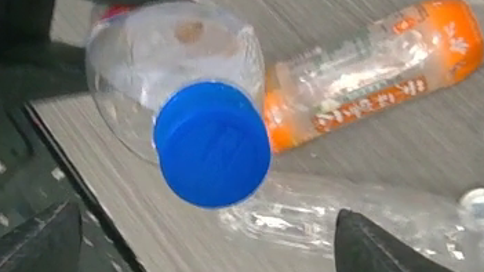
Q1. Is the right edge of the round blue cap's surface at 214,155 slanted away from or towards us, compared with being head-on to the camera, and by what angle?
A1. 0°

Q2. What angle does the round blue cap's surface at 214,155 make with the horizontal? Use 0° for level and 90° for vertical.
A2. 27°

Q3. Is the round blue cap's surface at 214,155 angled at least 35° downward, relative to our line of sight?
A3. No

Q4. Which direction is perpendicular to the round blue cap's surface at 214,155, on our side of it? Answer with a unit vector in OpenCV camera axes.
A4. (0.04, 0.20, -0.98)

